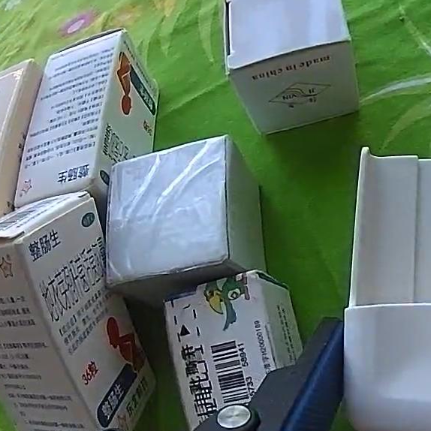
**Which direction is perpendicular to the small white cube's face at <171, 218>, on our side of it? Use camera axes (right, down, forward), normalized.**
[-0.38, -0.36, -0.85]

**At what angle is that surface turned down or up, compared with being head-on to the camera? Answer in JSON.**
{"direction": "up", "degrees": 23}

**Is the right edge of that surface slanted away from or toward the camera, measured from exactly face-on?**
Toward

